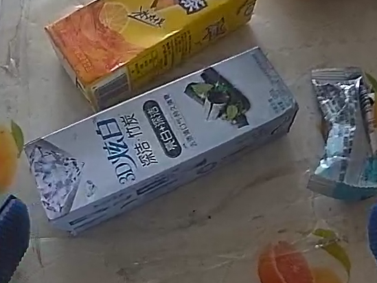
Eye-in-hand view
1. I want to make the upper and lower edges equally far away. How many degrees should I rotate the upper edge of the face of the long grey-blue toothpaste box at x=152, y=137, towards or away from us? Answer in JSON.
{"turn": "towards", "degrees": 24}
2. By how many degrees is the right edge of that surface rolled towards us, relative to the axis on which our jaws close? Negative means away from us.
0
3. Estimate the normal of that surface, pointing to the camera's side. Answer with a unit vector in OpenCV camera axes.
[-0.01, -0.39, -0.92]
